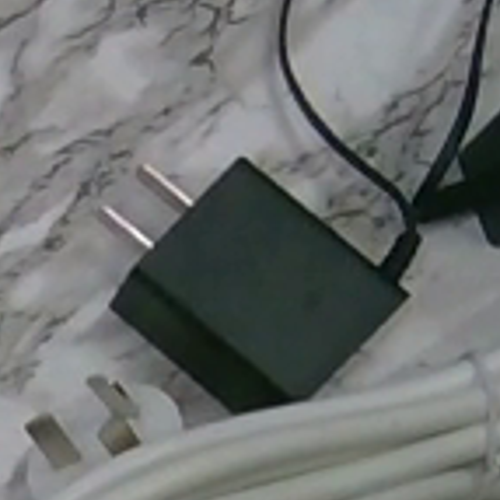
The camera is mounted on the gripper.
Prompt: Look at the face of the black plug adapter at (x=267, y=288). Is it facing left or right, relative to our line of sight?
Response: right

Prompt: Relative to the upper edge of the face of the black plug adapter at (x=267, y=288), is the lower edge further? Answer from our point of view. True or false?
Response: false

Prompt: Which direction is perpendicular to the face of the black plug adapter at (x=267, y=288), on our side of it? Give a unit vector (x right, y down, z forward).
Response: x=0.26, y=-0.36, z=-0.90

